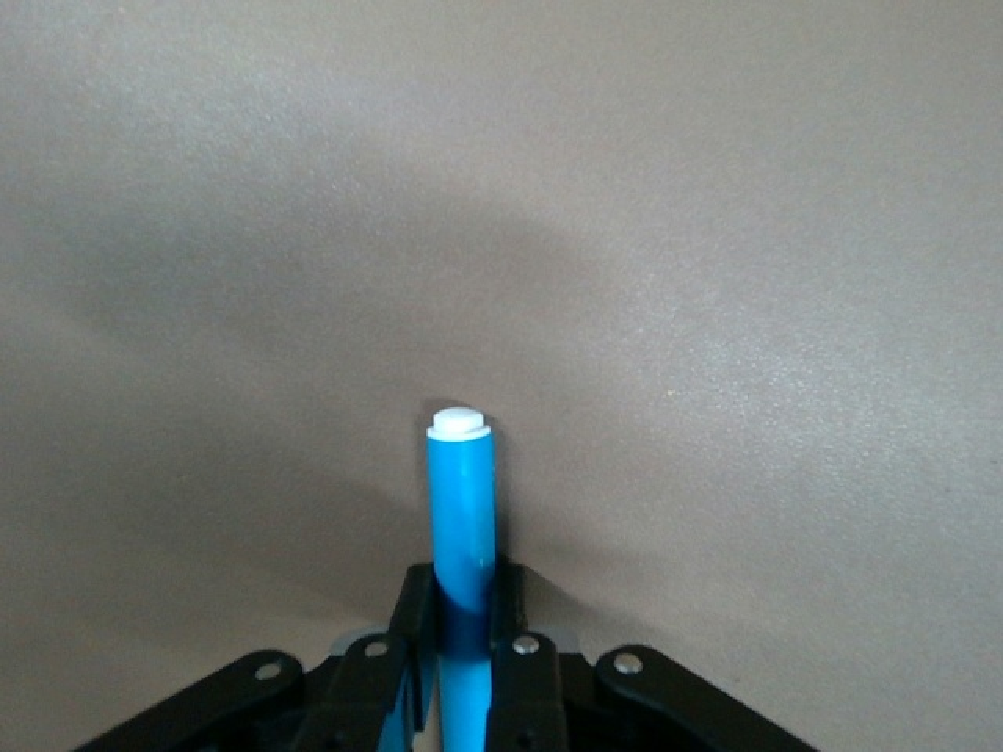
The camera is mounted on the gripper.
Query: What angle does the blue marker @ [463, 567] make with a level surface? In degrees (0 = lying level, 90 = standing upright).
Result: 2°
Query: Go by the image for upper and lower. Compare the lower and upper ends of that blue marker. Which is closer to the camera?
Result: the upper end
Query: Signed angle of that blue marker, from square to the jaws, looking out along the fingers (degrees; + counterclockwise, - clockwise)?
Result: -1
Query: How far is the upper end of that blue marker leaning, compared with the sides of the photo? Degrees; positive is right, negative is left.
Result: 0
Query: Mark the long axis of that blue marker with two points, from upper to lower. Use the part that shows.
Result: [462, 407] and [465, 751]
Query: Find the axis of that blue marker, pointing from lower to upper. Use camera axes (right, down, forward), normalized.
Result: x=0.00, y=-0.99, z=-0.15
